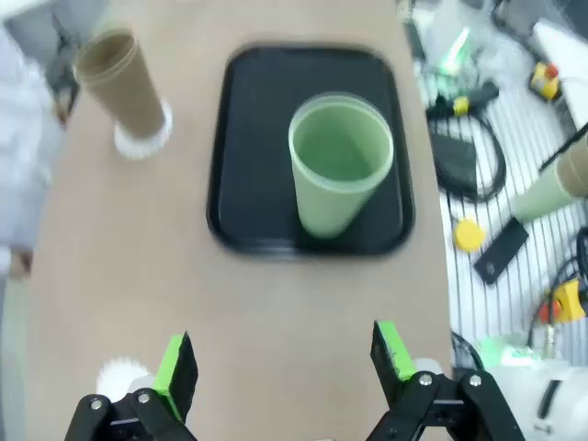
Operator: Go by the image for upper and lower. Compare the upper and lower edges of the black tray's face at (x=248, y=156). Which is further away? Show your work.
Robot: Normal (right, down, forward): [0.03, -0.30, -0.95]
Result: Upper.
